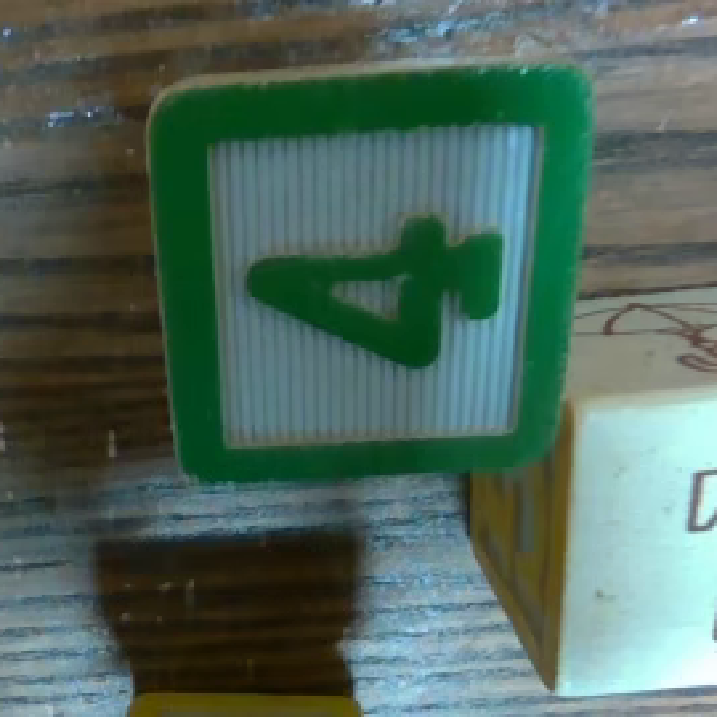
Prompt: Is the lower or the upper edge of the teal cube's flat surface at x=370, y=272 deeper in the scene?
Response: Lower

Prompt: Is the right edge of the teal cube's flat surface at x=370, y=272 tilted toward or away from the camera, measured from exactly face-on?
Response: Away

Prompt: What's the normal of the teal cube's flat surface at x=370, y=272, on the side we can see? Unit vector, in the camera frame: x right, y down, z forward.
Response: x=0.13, y=0.29, z=-0.95

